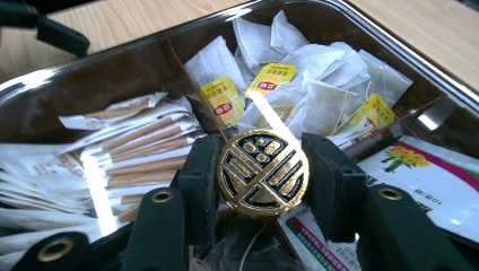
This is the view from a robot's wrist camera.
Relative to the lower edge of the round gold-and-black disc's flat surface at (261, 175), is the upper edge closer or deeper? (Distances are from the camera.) deeper
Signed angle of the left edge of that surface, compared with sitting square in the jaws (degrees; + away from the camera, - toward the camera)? 4
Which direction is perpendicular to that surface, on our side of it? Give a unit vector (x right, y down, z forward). x=-0.06, y=-0.52, z=-0.85
